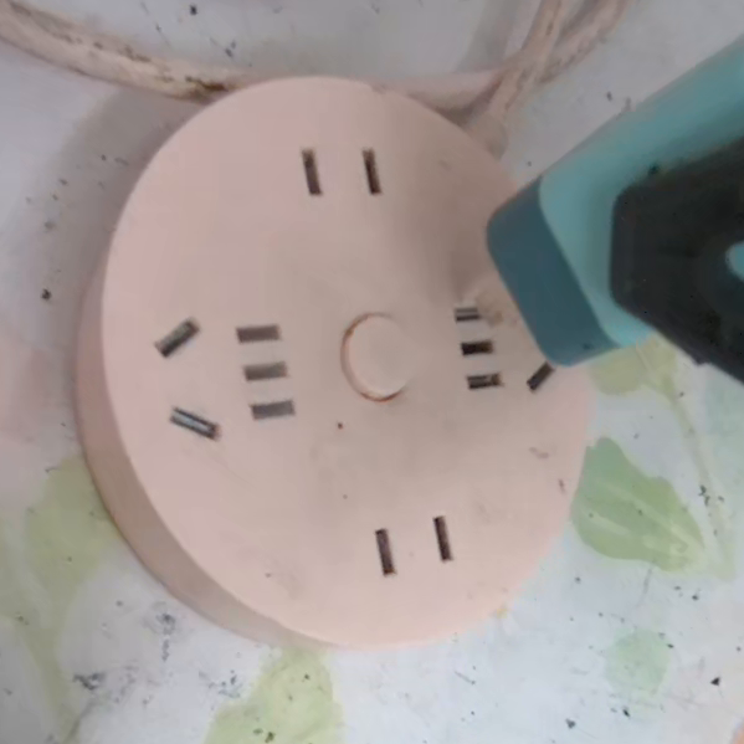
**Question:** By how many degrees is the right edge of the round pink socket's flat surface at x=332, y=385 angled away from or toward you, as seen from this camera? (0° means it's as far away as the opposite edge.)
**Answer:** away by 25°

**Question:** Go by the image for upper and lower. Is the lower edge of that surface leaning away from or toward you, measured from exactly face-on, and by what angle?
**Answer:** toward by 16°

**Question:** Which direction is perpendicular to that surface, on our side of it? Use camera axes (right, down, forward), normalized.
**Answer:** [0.44, -0.26, -0.86]

